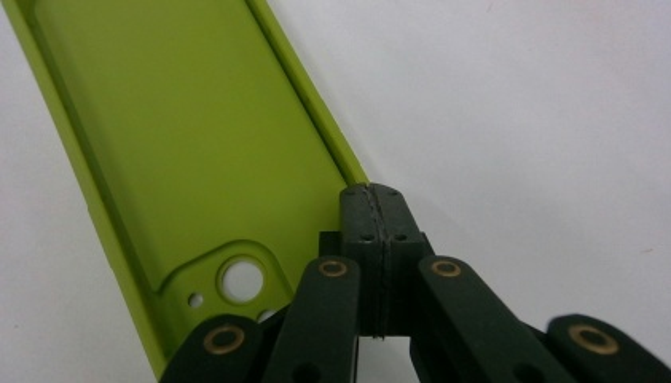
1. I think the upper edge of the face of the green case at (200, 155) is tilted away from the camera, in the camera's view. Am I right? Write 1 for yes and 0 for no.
1
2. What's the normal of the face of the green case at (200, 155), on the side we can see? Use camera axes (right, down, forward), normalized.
x=0.17, y=-0.23, z=-0.96
